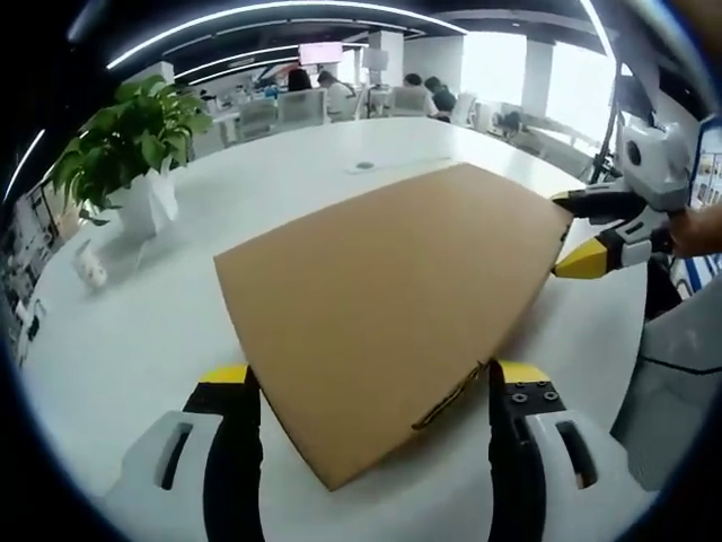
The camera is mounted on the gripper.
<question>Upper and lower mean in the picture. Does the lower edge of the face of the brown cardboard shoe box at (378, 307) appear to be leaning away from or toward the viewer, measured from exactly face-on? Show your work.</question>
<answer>Normal (right, down, forward): x=-0.03, y=-0.68, z=-0.73
Result: Toward the viewer</answer>
